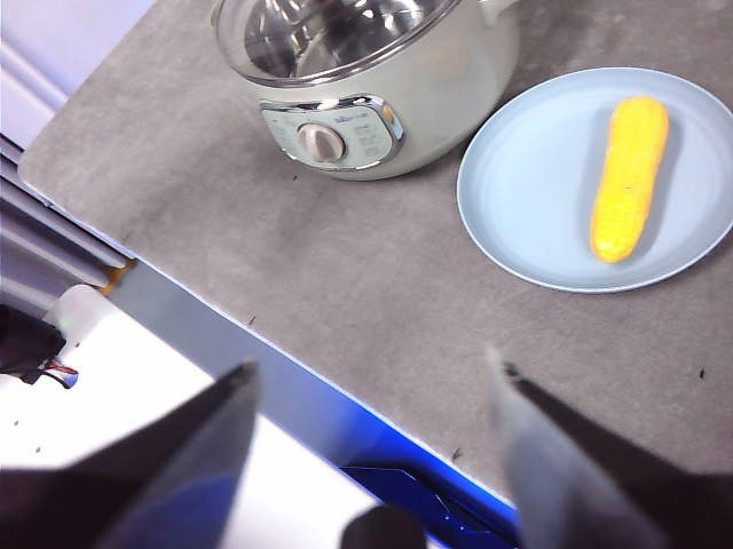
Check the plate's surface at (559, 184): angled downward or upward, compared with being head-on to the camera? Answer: Up.
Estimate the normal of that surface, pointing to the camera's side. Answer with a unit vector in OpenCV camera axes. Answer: (-0.37, -0.42, -0.83)
